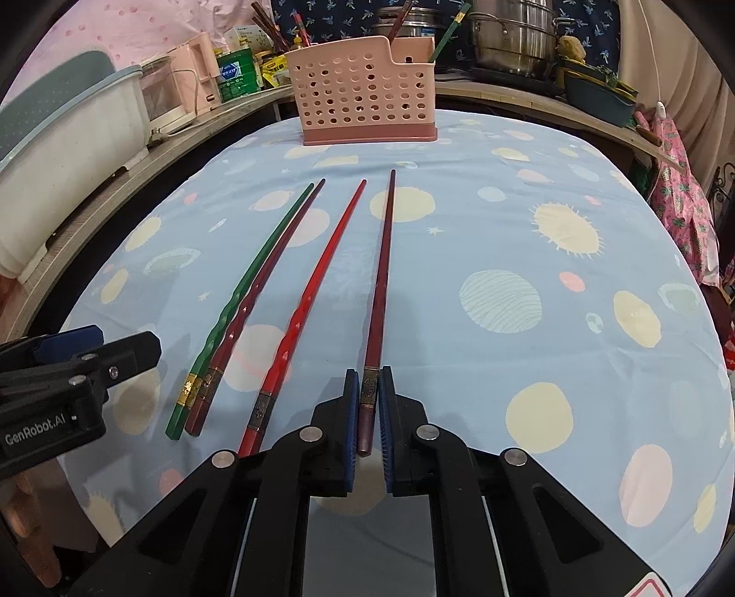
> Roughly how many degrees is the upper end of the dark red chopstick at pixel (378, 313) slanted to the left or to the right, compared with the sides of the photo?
right by 6°
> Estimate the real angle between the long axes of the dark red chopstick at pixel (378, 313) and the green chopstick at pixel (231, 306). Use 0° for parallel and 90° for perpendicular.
6°
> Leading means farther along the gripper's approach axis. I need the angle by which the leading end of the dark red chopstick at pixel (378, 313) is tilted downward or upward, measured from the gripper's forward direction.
up by 38°
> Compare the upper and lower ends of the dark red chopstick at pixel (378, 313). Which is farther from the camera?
upper
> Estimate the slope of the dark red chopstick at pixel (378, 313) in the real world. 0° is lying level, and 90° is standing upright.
0°
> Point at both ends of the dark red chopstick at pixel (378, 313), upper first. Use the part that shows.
(393, 169) and (361, 456)
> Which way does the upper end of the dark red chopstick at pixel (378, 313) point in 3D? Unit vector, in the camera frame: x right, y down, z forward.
[0.11, -0.77, 0.63]
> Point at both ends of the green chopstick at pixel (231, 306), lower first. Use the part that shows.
(170, 438) and (313, 183)
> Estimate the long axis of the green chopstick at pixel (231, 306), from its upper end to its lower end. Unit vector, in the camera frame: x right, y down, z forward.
[-0.21, 0.76, -0.62]
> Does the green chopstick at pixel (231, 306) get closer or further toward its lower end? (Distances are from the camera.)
closer
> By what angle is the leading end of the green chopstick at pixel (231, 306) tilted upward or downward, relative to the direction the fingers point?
up by 38°
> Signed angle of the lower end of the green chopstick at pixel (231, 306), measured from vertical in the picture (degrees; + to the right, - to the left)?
-29
